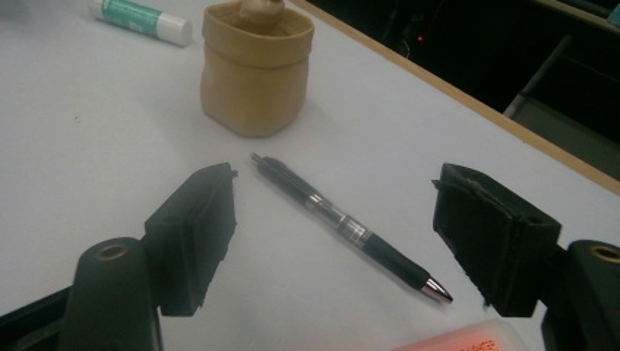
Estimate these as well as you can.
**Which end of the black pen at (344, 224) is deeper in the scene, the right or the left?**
The left end.

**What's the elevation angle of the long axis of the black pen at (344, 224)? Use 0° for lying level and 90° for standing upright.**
1 degree.

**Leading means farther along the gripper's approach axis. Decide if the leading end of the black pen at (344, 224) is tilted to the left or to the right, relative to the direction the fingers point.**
To the left.

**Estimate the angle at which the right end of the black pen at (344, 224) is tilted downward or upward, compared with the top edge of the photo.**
Downward by 37 degrees.

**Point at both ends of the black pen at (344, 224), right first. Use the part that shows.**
(450, 303) and (251, 154)

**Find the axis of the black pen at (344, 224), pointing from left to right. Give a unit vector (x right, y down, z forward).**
x=0.76, y=0.54, z=-0.35

